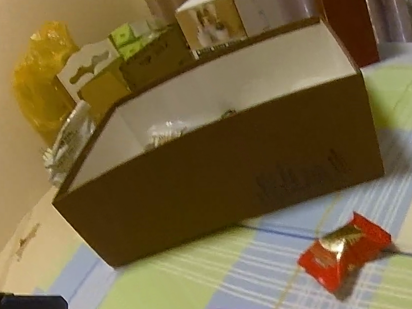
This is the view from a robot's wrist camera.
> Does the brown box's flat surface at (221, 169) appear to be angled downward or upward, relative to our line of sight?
down
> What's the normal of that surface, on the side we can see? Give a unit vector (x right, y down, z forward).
(-0.10, 0.54, -0.84)
